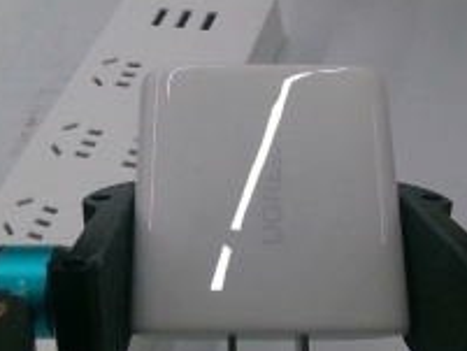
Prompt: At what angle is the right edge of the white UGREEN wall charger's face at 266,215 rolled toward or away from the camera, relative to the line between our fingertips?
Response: toward by 3 deg

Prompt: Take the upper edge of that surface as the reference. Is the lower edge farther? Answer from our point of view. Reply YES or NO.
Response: NO

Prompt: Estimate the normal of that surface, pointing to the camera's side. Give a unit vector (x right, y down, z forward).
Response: (-0.03, -0.30, -0.95)

